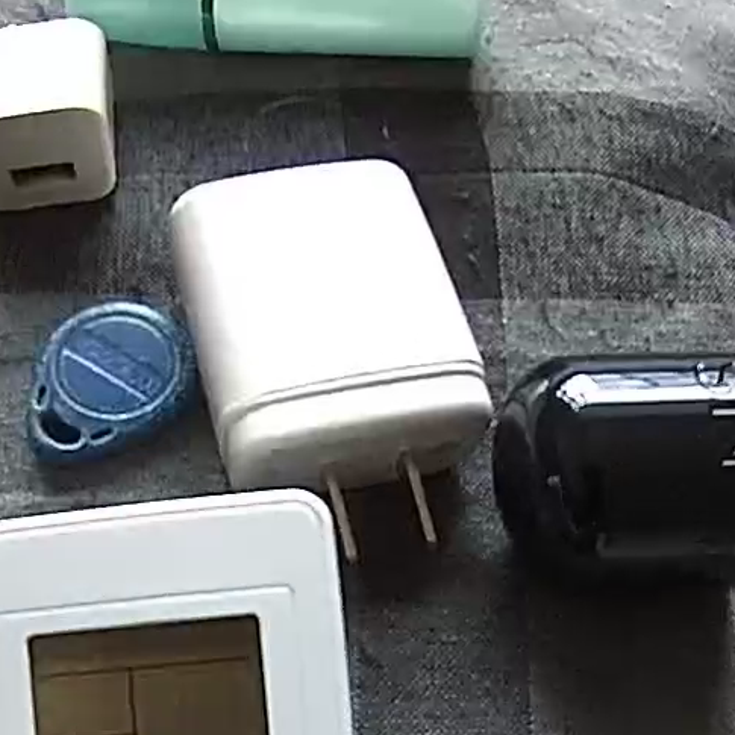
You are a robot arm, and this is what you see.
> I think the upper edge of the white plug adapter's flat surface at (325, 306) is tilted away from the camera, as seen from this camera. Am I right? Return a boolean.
True
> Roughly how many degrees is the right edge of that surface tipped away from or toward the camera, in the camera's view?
5° away
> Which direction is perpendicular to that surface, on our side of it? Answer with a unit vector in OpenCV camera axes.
[0.12, -0.47, -0.88]
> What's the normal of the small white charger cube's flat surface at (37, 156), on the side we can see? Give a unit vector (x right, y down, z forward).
[0.12, 0.77, -0.62]
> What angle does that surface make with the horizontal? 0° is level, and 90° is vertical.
80°
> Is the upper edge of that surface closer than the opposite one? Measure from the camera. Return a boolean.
True
